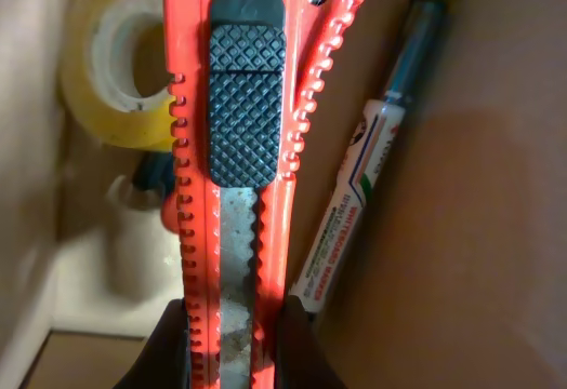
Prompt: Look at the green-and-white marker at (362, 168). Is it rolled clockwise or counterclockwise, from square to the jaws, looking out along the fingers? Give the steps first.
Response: Ends: upper (434, 0); lower (300, 308)
Axis, lower to upper (right, down, forward): [0.34, -0.91, -0.24]
Fingers: [-0.15, -0.44, 0.89]
Result: Clockwise

